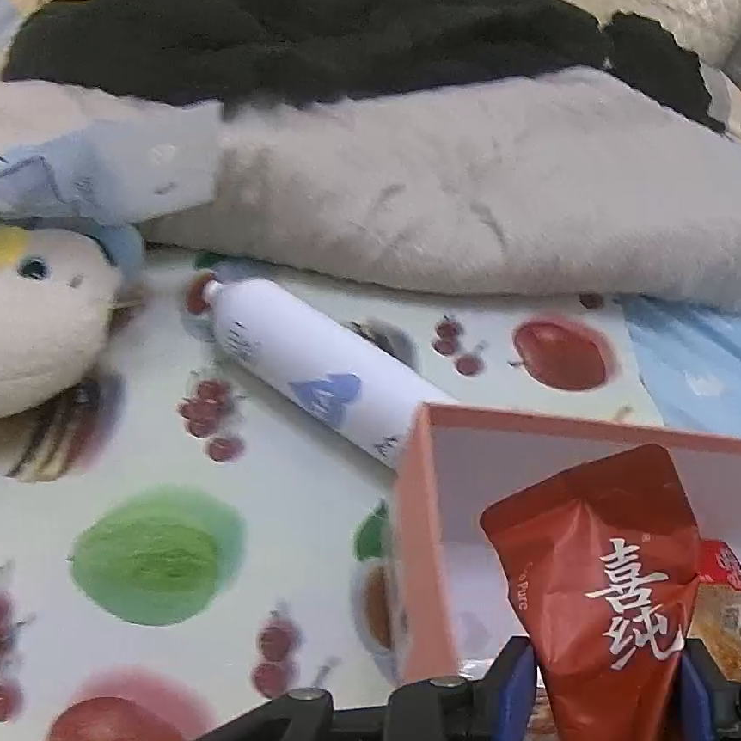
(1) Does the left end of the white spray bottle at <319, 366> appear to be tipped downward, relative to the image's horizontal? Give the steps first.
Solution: Ends: left <209, 293>; right <432, 439>
Result: No.
